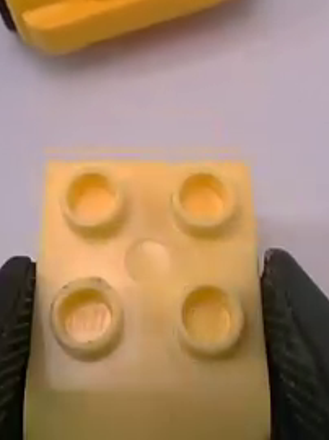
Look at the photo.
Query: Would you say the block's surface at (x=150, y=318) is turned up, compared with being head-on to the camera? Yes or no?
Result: yes
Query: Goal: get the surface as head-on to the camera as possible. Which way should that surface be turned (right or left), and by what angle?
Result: turn it 1° right
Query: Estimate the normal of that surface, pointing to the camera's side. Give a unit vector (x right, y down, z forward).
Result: x=0.00, y=-0.32, z=-0.95
